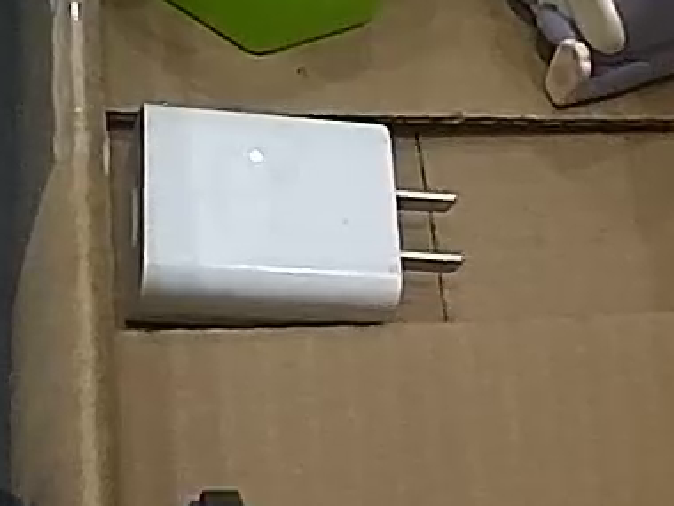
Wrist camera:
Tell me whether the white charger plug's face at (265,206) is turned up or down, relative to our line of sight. up
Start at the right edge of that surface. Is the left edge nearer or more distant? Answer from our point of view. nearer
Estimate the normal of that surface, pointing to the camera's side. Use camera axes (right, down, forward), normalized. x=0.29, y=-0.37, z=-0.88
